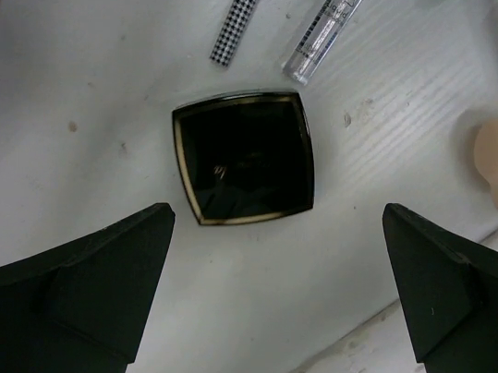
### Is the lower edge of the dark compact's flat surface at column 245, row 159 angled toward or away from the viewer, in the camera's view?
away

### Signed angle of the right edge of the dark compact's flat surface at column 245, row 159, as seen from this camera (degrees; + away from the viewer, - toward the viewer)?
-3

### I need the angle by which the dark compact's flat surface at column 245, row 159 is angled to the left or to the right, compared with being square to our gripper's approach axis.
right by 6 degrees

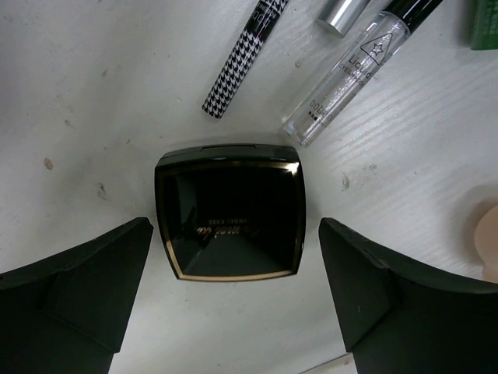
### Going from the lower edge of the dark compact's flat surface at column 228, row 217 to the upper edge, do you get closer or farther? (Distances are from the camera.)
closer

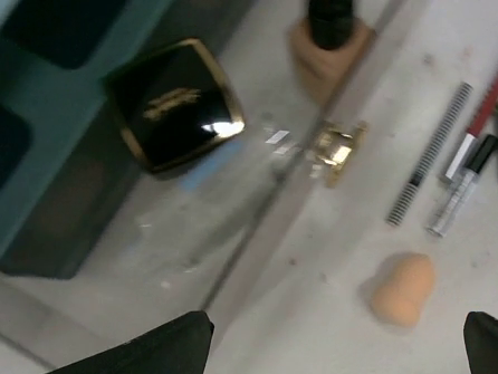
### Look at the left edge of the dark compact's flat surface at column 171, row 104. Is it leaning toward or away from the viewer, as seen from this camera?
away

